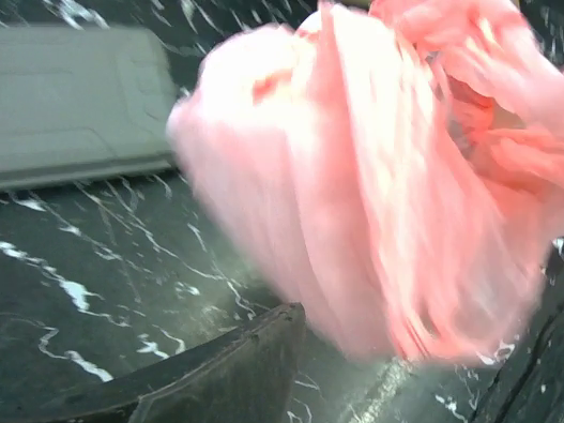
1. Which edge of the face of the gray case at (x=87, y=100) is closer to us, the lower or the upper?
the lower edge
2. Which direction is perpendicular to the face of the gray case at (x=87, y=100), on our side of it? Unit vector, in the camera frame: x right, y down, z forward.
(0.09, -0.32, -0.94)
